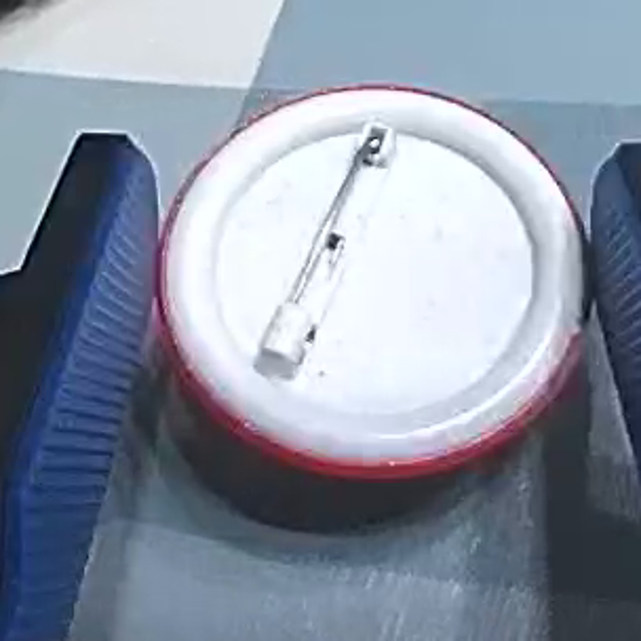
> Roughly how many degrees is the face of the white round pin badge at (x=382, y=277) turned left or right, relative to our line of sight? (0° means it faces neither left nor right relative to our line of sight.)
1 deg left
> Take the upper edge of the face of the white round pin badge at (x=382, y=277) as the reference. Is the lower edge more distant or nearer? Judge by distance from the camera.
Nearer
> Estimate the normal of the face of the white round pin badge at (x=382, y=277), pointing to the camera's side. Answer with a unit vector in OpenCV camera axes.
x=-0.06, y=-0.31, z=-0.95
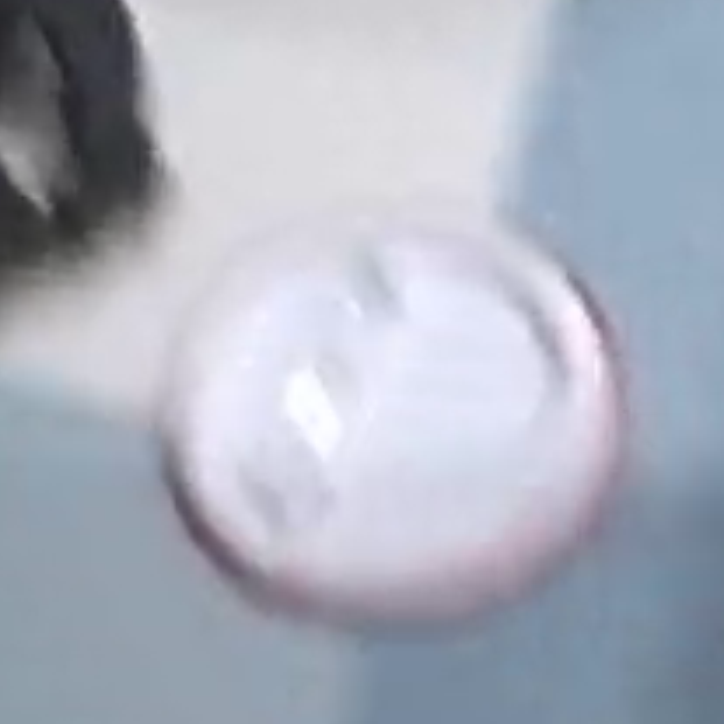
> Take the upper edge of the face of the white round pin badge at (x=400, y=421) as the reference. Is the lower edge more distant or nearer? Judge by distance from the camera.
Nearer
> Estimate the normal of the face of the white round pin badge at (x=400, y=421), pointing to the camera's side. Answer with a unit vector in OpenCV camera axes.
x=-0.26, y=-0.41, z=-0.87
